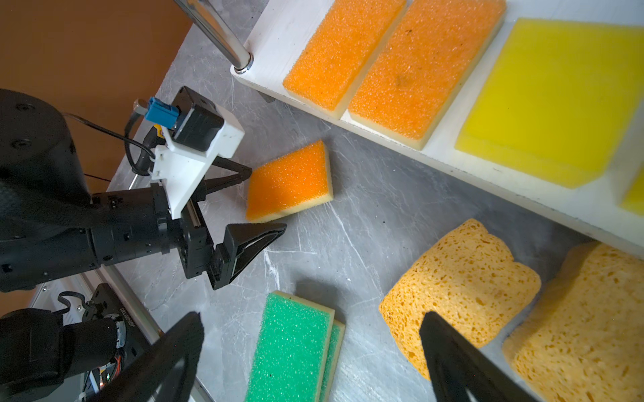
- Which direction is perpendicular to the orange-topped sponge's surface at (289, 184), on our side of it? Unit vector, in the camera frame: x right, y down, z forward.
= [-0.38, -0.23, -0.90]
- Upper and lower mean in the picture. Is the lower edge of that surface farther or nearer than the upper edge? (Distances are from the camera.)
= Nearer.
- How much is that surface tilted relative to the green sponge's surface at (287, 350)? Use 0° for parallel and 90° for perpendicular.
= 3 degrees.
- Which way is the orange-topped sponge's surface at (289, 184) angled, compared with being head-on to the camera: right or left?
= Left.
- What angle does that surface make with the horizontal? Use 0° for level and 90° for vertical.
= 1 degree.
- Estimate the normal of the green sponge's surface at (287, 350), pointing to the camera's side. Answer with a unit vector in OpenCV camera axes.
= [-0.33, -0.24, -0.91]
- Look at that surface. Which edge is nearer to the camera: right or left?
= Right.
